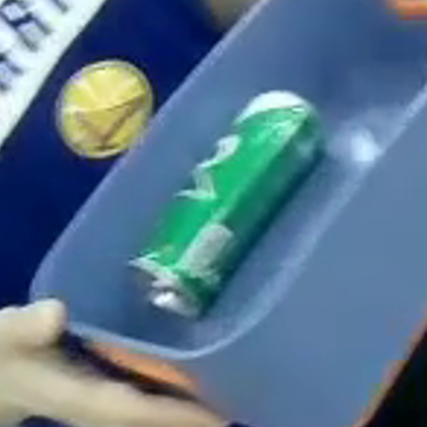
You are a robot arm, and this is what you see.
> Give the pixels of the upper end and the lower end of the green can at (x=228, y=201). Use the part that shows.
(x=307, y=101) and (x=154, y=305)
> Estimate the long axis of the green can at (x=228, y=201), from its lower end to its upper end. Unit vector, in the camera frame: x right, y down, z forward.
[0.56, -0.77, 0.30]
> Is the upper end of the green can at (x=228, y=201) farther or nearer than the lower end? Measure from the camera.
farther
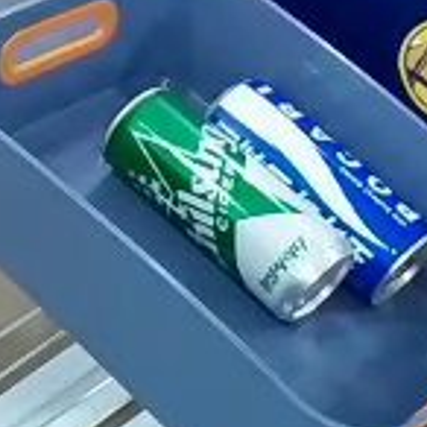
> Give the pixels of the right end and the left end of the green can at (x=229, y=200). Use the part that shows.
(x=327, y=298) and (x=127, y=106)
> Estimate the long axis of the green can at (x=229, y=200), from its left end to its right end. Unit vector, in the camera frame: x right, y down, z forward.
[0.67, 0.67, -0.32]
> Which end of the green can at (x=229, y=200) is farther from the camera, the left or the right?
left
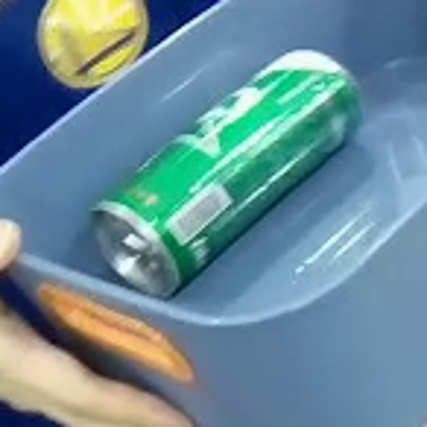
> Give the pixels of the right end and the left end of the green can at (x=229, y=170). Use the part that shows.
(x=347, y=71) and (x=115, y=273)
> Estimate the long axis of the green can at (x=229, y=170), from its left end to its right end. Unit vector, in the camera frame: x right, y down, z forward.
[0.67, -0.62, 0.41]
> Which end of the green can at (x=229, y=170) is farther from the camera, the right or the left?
right
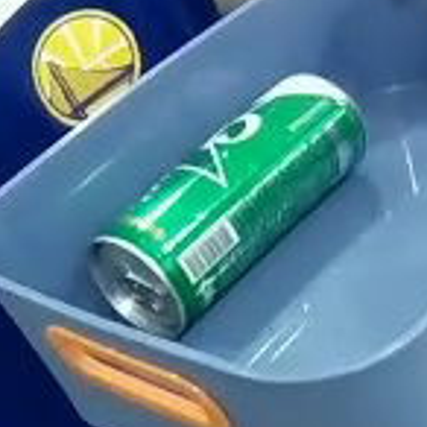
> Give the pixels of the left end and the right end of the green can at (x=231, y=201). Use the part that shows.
(x=118, y=311) and (x=347, y=96)
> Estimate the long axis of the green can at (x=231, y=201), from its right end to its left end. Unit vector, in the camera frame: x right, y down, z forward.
[-0.63, 0.61, -0.48]
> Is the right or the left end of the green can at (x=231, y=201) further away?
right
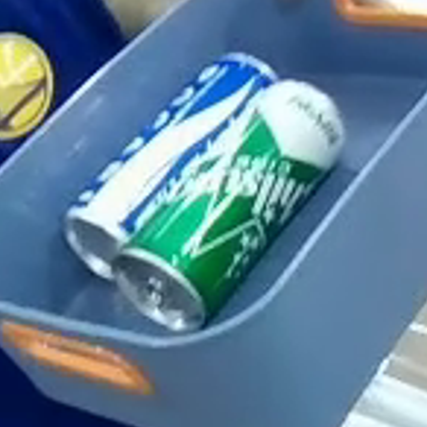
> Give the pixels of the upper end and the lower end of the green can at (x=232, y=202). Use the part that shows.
(x=323, y=93) and (x=144, y=314)
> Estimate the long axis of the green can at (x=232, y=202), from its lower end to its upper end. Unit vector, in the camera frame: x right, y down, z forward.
[0.56, -0.72, 0.41]
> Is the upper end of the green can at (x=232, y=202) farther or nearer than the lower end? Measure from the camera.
farther
